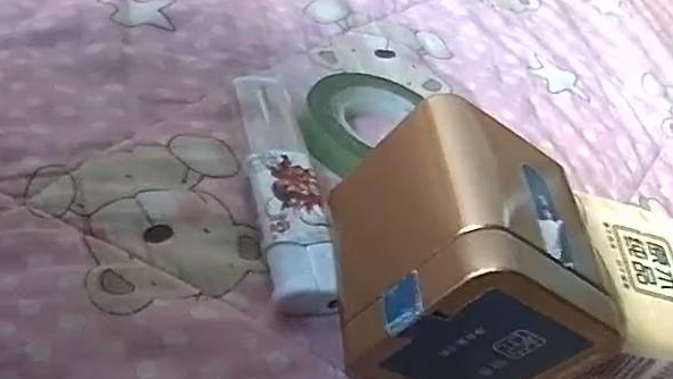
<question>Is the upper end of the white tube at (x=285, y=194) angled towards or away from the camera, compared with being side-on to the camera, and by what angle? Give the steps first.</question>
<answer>Ends: upper (x=257, y=74); lower (x=312, y=316)
Axis, lower to upper (right, down, forward): [-0.19, -0.67, 0.72]
Result: 48° away from the camera</answer>
